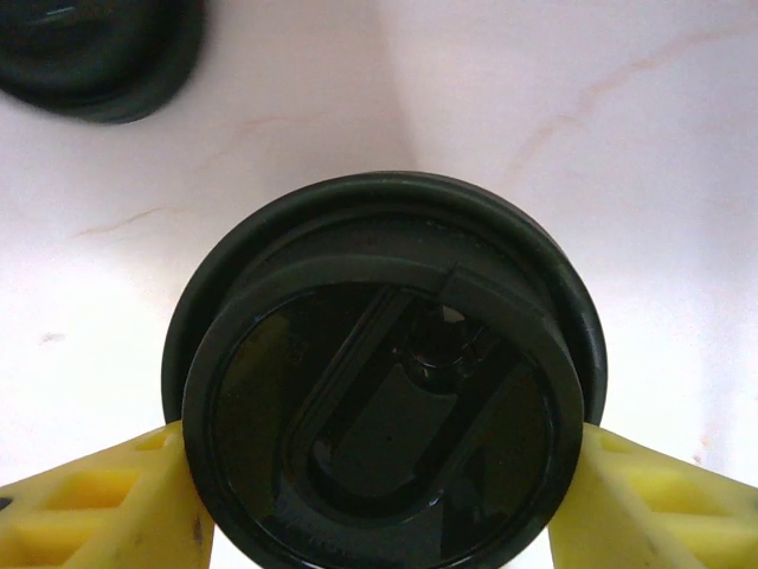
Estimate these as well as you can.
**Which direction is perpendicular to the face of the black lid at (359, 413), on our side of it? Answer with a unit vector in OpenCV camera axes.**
(-0.03, 0.25, -0.97)

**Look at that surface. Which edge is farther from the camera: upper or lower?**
lower

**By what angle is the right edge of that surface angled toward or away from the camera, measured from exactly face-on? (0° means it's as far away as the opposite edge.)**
toward by 4°

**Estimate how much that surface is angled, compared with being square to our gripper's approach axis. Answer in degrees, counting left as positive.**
1

